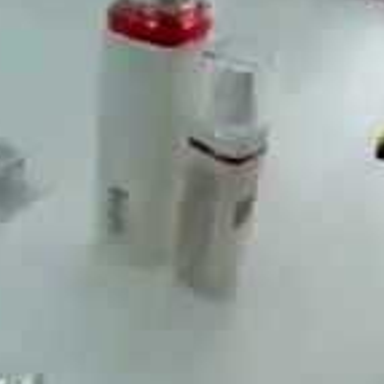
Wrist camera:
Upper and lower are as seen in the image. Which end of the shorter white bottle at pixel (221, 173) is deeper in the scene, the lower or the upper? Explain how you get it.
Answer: Ends: upper (241, 54); lower (201, 293)
Axis, lower to upper (right, down, forward): (0.11, -0.84, -0.53)
Result: Lower.
